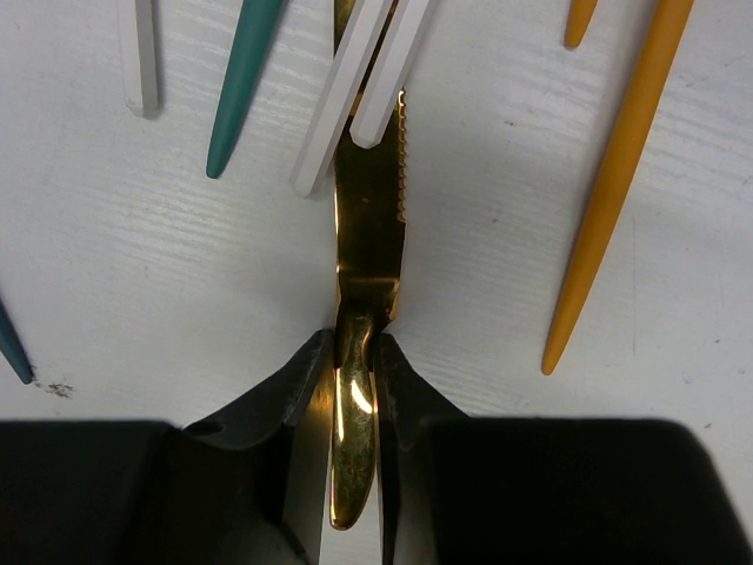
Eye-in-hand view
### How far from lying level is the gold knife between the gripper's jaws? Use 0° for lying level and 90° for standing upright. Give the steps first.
Ends: upper 377,90; lower 348,529
Axis, lower to upper (right, down, forward): (0.07, -0.92, -0.39)
Up: (0.02, 0.45, -0.89)
Result: 4 degrees

